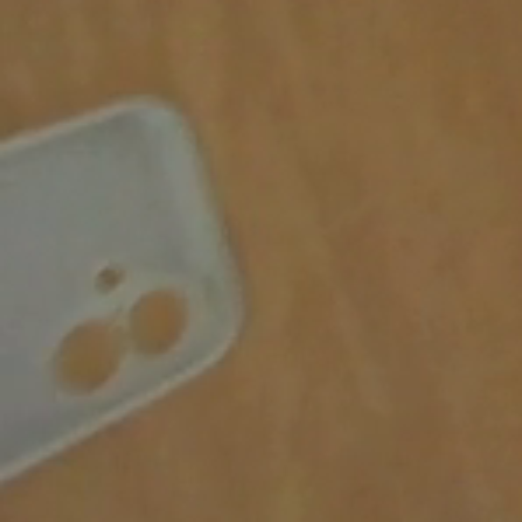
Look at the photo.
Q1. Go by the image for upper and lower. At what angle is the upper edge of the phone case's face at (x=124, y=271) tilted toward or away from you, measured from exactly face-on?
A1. 1 degree away from me.

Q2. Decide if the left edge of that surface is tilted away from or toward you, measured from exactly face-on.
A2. Toward me.

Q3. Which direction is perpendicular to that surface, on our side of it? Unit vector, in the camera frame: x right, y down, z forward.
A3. (0.58, -0.02, -0.81)

